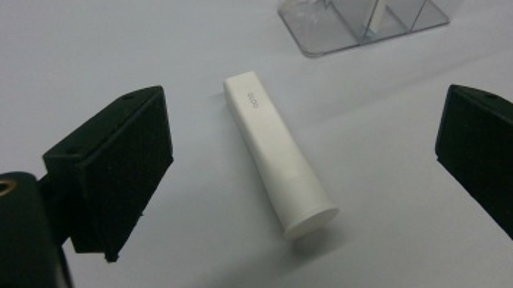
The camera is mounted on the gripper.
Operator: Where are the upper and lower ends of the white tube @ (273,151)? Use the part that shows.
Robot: (233,75) and (315,229)
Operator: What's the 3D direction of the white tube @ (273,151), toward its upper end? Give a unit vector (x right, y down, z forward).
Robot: (-0.39, -0.77, 0.50)
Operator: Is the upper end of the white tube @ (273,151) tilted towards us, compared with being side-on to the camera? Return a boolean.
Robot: False
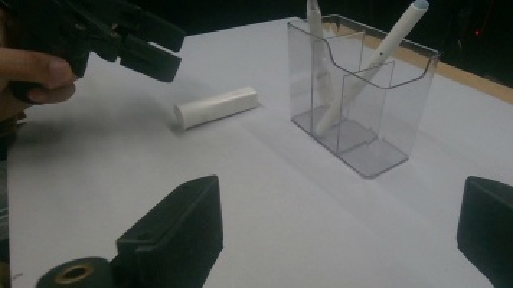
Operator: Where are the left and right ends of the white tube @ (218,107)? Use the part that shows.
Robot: (177,118) and (257,96)
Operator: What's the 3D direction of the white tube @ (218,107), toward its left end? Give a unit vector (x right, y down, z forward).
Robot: (-0.84, 0.32, -0.45)
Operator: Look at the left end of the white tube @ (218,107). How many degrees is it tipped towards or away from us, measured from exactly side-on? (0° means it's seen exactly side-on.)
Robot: Towards by 23 degrees.
